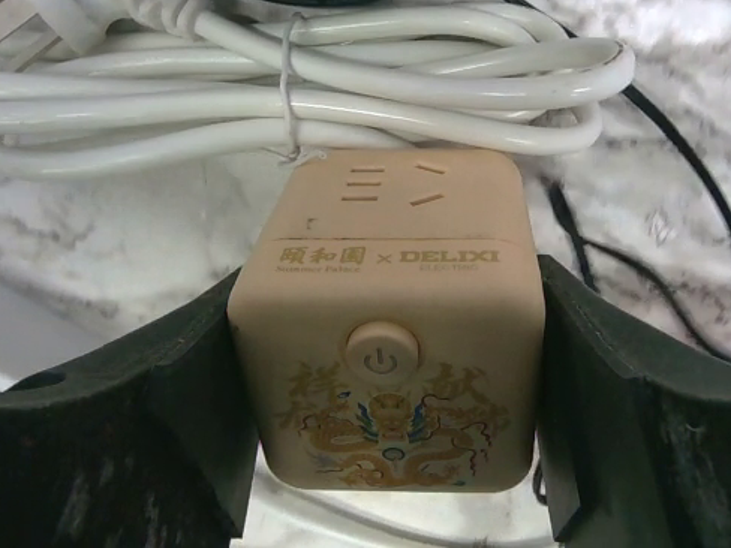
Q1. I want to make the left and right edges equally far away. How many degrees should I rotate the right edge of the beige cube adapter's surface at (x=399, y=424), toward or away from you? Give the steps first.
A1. Normal (right, down, forward): x=-0.10, y=0.55, z=-0.83
Result: Turn it away from me by 4 degrees.

